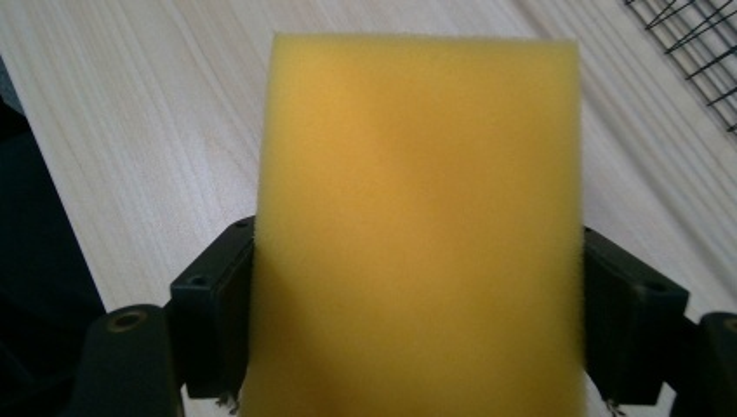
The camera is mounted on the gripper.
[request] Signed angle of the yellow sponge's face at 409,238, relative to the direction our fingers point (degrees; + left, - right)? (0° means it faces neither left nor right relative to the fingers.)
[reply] 3
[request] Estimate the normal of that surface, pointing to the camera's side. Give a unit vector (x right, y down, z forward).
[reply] (-0.05, -0.04, -1.00)
